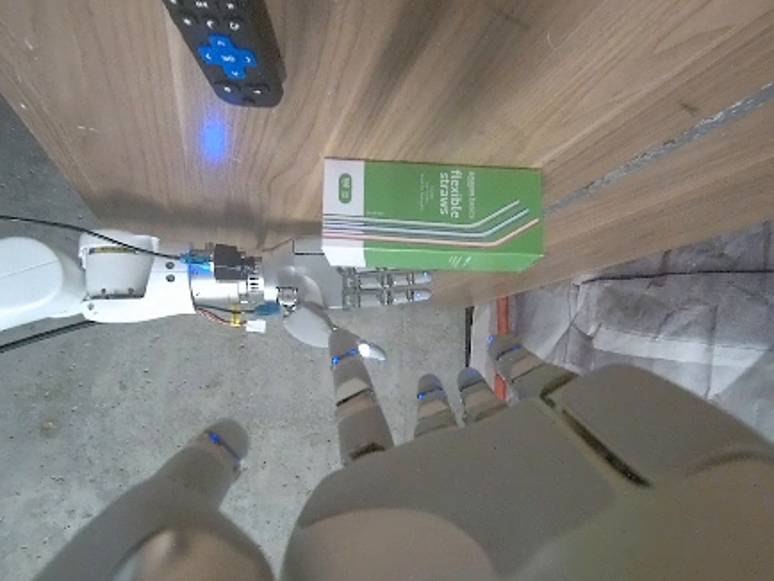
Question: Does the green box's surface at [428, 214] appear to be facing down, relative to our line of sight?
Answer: no

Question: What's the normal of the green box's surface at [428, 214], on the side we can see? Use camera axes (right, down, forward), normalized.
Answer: [0.00, -0.13, -0.99]

